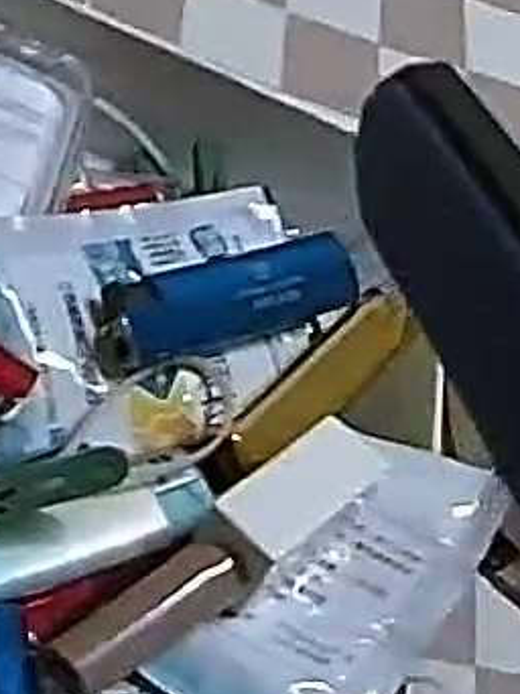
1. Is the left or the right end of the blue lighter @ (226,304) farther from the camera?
The right end
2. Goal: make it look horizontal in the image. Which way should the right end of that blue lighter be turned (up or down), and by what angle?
Turn it down by 17 degrees
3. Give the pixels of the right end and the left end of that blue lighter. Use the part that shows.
(353,262) and (97,340)
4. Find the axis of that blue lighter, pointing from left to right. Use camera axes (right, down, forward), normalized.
(0.71, -0.23, 0.67)
